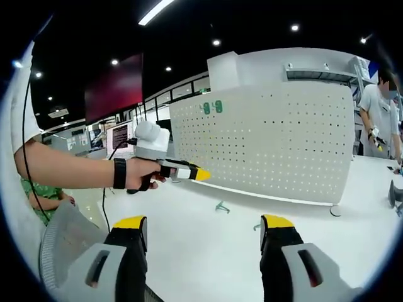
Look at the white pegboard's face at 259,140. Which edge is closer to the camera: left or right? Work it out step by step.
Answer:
Normal (right, down, forward): [-0.62, 0.25, -0.75]
Result: right
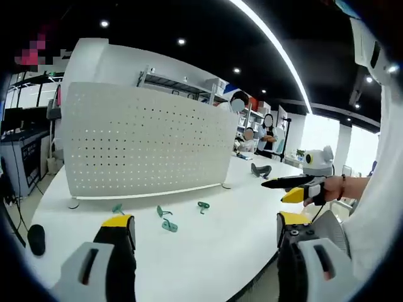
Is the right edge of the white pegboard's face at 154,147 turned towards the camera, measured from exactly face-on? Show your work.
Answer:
Normal (right, down, forward): [0.59, 0.26, -0.77]
Result: nope
